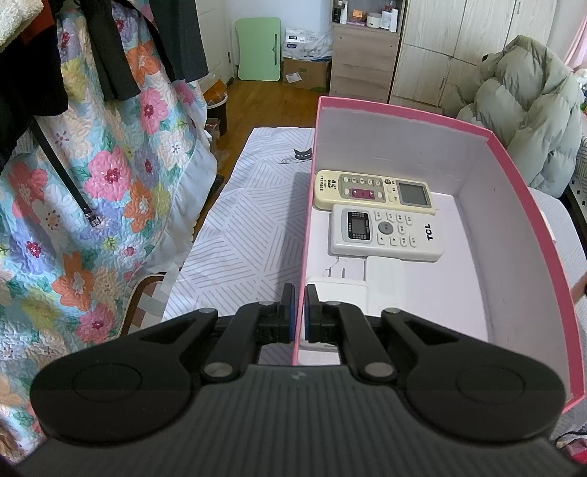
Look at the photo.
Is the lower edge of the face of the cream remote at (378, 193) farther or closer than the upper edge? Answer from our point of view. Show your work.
Normal (right, down, forward): [0.04, -0.55, -0.84]
Result: closer

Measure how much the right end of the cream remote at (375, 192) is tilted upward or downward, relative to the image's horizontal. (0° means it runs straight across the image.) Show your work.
Ends: right (436, 199); left (314, 186)
Result: 6 deg downward

